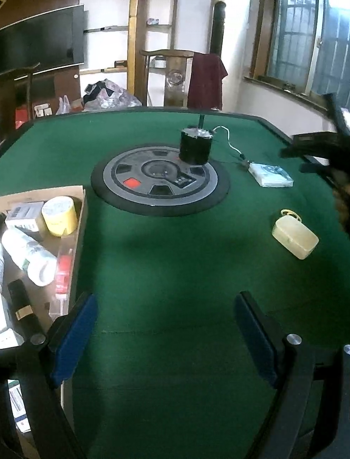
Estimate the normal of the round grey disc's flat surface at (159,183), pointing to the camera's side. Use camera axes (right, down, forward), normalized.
(0.10, -0.69, -0.71)
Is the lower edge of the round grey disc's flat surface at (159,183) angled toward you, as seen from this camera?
Yes.
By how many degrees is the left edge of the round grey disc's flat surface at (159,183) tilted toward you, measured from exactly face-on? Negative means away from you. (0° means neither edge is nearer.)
5
